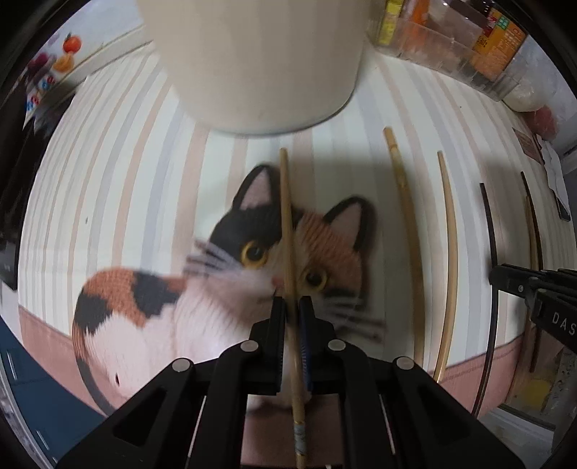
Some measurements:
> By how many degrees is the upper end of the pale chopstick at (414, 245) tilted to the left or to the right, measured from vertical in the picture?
7 degrees left
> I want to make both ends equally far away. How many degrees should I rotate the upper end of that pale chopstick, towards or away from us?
turn it 10 degrees towards us
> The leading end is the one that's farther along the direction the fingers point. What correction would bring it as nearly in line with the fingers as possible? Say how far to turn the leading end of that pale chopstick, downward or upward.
turn it 64 degrees down
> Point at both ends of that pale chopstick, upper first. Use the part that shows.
(386, 127) and (417, 367)
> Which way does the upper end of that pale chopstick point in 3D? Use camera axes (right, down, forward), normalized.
x=-0.05, y=-0.97, z=0.23
